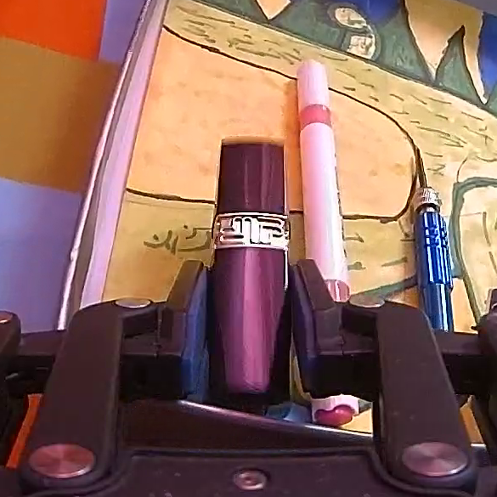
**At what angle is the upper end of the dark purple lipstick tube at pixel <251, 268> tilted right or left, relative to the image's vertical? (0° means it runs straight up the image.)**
4 deg right

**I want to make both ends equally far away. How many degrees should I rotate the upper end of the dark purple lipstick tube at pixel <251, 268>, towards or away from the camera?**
turn it 28 deg towards the camera

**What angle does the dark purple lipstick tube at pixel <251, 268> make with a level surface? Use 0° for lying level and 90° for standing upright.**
7 deg

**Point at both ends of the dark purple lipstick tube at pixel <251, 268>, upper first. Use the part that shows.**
<258, 141> and <243, 394>

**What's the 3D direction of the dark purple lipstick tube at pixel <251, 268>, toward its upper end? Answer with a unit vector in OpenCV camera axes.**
(0.06, -0.88, 0.47)

